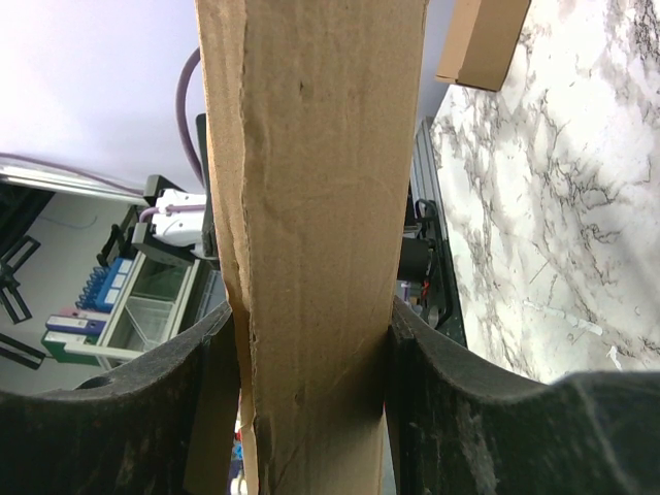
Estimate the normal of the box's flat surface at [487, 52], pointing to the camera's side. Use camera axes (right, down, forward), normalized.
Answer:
(-0.06, 0.45, -0.89)
